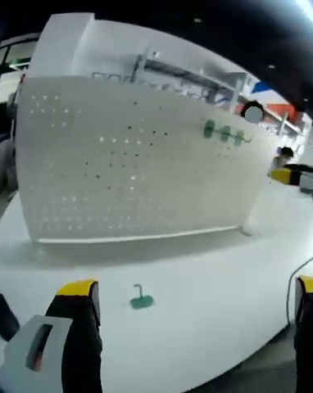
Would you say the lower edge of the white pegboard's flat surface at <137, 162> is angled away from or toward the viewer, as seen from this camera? Away
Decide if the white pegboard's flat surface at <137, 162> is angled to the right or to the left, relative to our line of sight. Right
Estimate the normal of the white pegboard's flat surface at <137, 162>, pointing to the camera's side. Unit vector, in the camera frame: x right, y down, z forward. (0.30, 0.48, -0.82)
